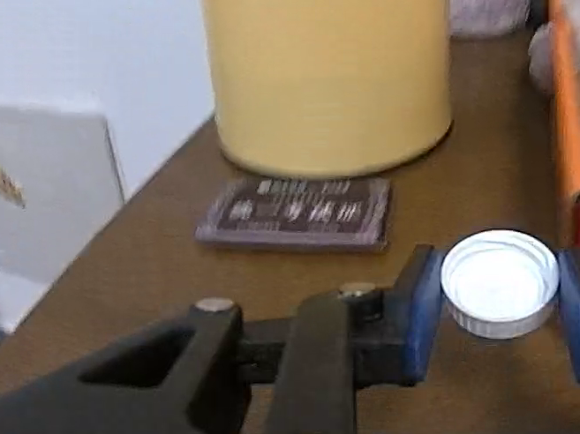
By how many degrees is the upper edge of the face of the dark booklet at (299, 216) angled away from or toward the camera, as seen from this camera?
58 degrees away
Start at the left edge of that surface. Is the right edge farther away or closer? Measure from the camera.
Closer
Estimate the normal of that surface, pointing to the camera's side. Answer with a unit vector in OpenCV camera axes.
x=-0.14, y=-0.84, z=-0.52
